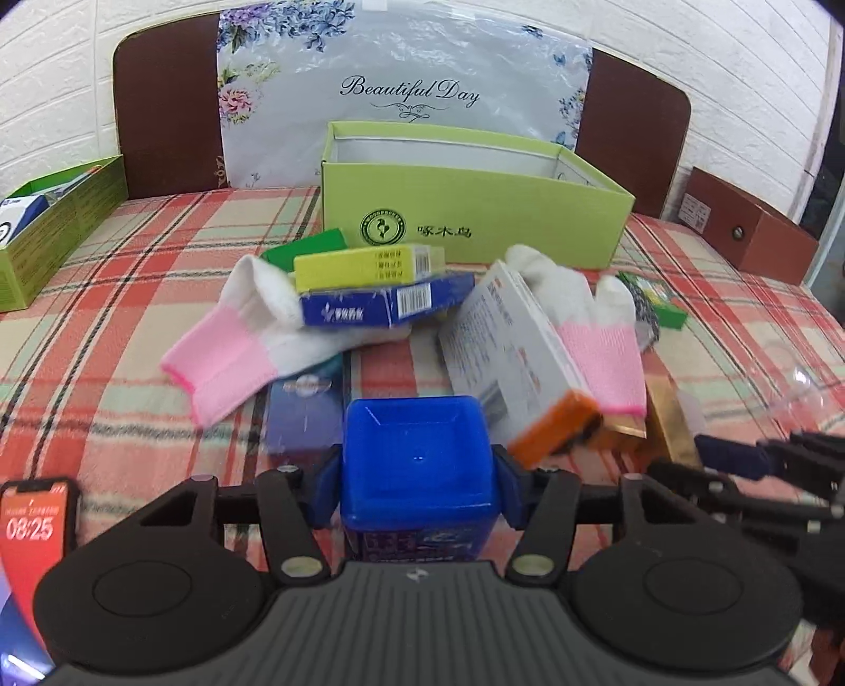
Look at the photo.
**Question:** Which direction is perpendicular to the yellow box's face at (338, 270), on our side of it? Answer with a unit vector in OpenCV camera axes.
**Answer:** x=-0.18, y=0.13, z=-0.98

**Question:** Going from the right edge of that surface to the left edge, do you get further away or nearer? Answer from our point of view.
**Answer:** Further away.

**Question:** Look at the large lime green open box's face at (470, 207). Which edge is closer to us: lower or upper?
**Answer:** Upper.

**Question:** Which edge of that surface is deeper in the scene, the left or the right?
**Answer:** Right.

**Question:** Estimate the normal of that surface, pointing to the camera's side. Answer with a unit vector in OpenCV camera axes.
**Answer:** x=0.16, y=0.70, z=-0.69

